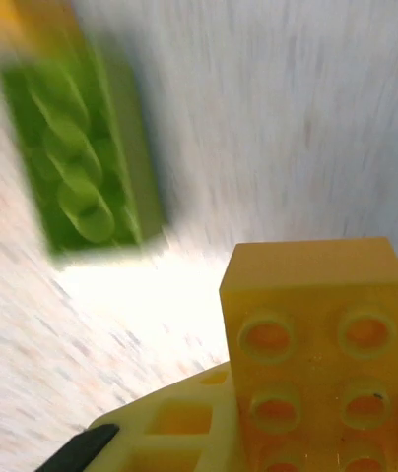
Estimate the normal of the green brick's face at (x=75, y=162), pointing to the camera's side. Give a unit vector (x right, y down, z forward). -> x=-0.26, y=0.18, z=-0.95
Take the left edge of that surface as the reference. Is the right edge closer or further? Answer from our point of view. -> Closer.
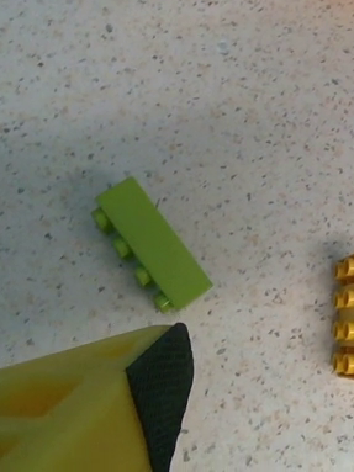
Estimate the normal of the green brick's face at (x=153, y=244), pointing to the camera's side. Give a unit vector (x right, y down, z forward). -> x=0.03, y=-0.19, z=-0.98
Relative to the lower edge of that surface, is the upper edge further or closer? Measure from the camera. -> Further.
